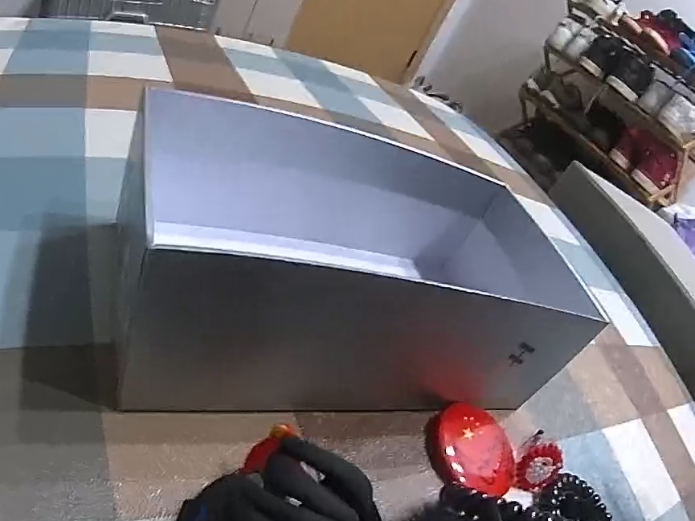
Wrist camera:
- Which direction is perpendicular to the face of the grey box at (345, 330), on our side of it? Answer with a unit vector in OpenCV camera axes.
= (0.31, 0.66, -0.69)
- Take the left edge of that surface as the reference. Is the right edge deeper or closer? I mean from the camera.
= deeper
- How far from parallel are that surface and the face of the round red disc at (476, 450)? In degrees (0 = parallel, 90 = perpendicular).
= 83°
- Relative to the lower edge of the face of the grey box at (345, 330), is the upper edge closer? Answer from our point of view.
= yes
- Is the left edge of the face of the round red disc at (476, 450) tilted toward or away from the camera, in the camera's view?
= toward the camera
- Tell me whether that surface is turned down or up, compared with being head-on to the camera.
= up
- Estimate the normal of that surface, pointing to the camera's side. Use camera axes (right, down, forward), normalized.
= (0.47, -0.66, -0.59)
